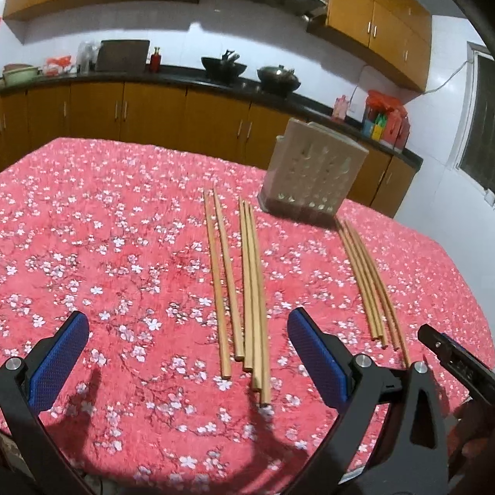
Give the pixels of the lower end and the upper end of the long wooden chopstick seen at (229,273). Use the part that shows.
(240,361) and (214,186)
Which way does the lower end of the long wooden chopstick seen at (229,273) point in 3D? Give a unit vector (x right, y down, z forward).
[0.17, 0.65, -0.74]
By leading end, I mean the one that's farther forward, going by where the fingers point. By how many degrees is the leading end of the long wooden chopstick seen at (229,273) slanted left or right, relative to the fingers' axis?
right by 1°
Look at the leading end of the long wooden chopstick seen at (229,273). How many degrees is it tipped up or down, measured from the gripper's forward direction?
up by 24°
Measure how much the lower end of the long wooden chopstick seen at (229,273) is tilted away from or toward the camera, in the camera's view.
toward by 50°
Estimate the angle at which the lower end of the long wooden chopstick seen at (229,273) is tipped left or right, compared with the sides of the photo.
right by 8°
